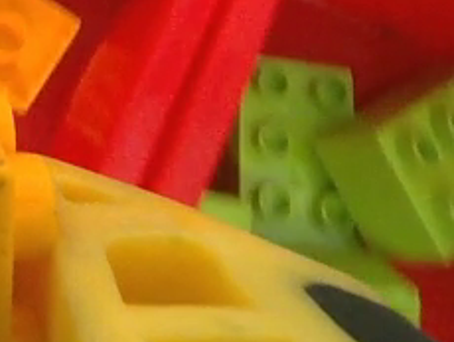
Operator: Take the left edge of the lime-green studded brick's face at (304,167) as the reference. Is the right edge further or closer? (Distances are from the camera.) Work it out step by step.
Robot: Normal (right, down, forward): [0.31, -0.10, -0.95]
Result: Further.
